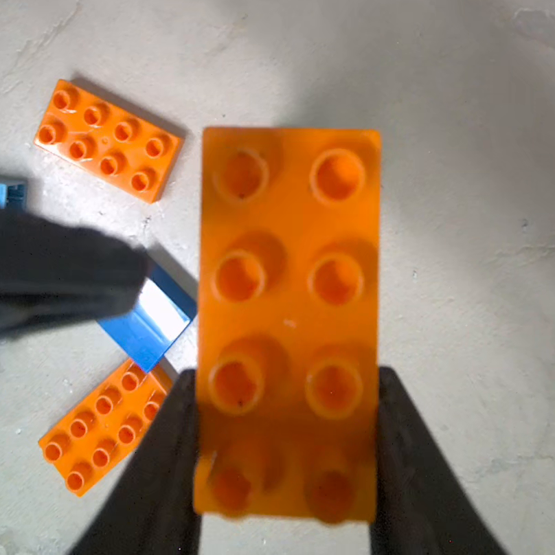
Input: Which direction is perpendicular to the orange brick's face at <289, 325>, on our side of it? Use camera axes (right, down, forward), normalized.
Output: (-0.05, 0.15, -0.99)
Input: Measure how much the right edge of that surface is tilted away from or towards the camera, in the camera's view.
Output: towards the camera by 1°
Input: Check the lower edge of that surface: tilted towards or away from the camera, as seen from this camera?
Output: away from the camera
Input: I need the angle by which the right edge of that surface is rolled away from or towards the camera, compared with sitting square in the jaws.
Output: towards the camera by 2°
